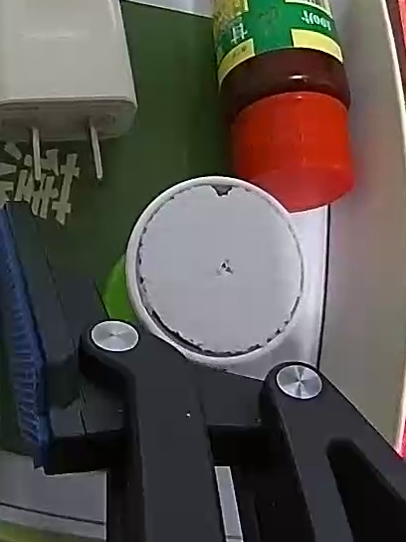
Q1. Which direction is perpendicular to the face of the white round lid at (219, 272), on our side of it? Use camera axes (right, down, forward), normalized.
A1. x=0.30, y=-0.26, z=-0.92

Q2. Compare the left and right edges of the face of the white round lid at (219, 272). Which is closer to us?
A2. Left.

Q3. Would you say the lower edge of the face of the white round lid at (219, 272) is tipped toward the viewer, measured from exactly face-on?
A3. Yes.

